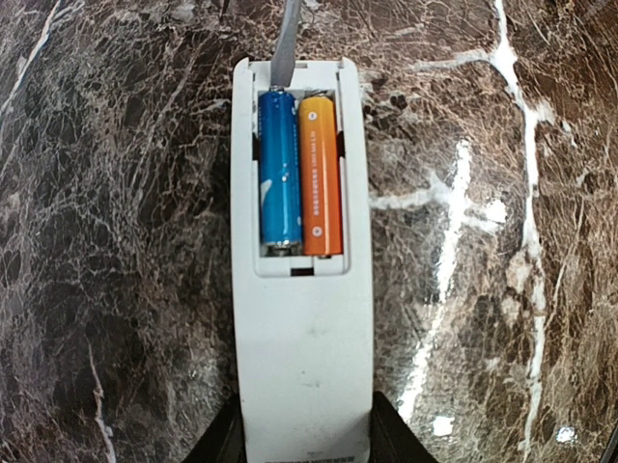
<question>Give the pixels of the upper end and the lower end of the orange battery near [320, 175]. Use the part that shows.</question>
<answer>[315, 96] and [323, 255]</answer>
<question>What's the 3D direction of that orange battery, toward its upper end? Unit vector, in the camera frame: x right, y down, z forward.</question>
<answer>(-0.04, -1.00, 0.08)</answer>
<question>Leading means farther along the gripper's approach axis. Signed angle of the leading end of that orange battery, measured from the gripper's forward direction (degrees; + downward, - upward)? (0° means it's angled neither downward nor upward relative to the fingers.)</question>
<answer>-62</answer>
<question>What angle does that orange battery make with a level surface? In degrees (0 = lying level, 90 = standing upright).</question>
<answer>0°</answer>
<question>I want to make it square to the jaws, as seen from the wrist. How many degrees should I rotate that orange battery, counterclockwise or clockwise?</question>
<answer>turn it 1° CW</answer>
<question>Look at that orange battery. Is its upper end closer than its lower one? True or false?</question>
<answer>false</answer>
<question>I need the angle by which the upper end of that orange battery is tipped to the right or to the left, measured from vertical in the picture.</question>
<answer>3° left</answer>
